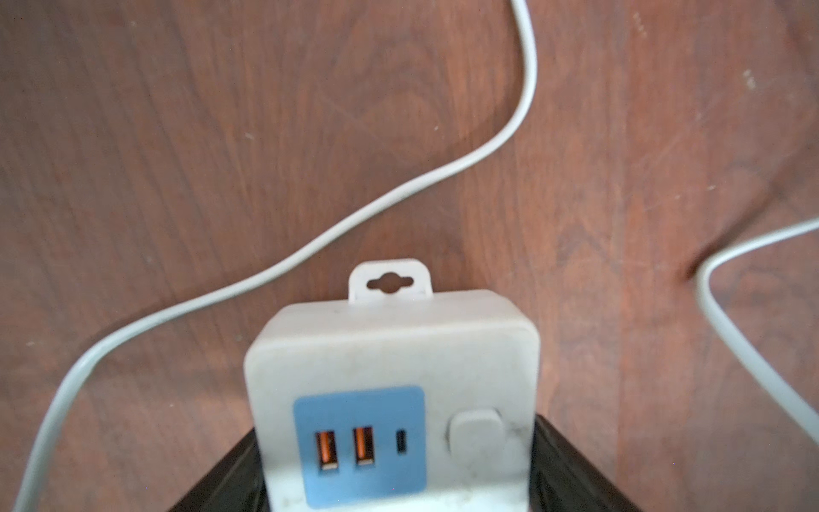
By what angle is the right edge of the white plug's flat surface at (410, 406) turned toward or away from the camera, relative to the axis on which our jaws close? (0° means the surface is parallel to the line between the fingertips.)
5 degrees away.
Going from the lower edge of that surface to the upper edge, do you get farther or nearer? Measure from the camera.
Nearer.
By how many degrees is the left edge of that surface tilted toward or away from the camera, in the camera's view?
7 degrees toward.
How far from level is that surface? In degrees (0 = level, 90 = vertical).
4 degrees.
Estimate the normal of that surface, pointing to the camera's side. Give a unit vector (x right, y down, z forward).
x=0.10, y=0.15, z=-0.98
